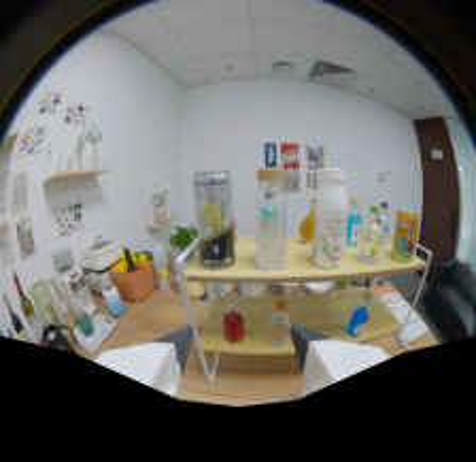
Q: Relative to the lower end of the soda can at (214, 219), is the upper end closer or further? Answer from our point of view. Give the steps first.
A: Ends: upper (212, 170); lower (217, 267)
Axis, lower to upper (right, down, forward): x=-0.03, y=-0.97, z=-0.24
Result: closer
